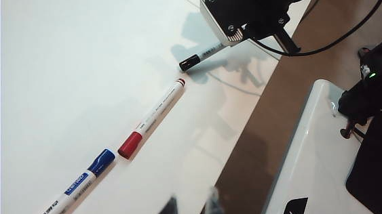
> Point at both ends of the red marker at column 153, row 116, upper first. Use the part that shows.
column 184, row 80 and column 120, row 155
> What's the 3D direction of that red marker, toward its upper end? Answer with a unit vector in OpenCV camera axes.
[0.49, -0.65, 0.58]
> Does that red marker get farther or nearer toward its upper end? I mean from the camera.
farther
